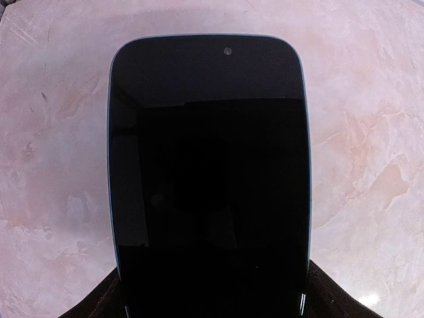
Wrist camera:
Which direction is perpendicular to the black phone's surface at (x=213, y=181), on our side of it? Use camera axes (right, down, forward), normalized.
x=0.01, y=-0.03, z=-1.00
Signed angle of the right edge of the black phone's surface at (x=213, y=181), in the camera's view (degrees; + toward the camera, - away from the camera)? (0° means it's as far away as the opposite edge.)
-1
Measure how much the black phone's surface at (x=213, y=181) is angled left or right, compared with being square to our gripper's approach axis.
1 degree right
